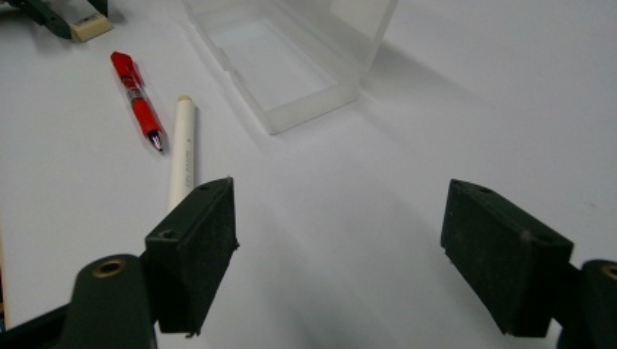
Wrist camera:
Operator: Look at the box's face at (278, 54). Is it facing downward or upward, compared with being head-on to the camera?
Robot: Upward
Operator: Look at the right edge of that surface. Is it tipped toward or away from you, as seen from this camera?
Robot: Toward me
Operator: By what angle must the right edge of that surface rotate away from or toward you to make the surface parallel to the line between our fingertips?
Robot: Turn it away from me by 5°
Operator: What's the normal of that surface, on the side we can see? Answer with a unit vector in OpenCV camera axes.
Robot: [-0.08, -0.63, -0.77]
